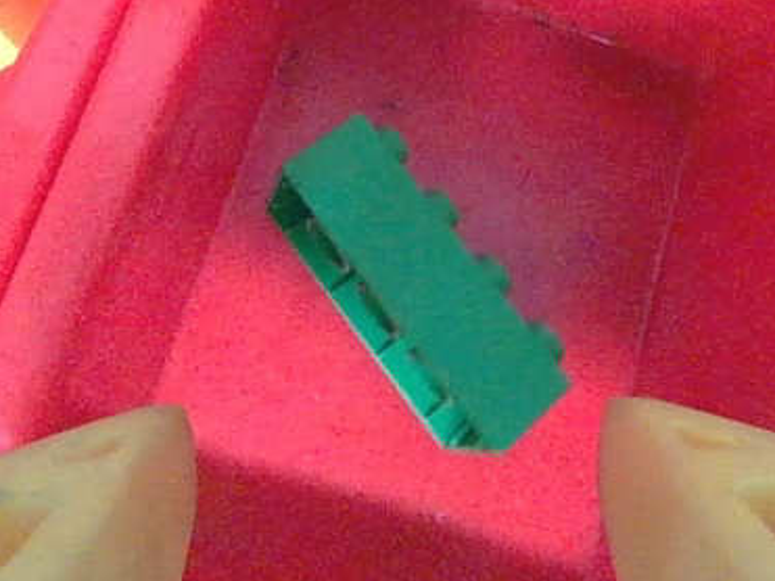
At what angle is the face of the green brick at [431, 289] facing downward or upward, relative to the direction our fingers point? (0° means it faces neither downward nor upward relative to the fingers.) Up by 42 degrees.
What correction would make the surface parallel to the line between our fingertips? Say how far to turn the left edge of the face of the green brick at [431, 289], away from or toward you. Turn it away from me by 4 degrees.
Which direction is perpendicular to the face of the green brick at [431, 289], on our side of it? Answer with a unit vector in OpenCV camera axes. x=0.07, y=-0.10, z=-0.99
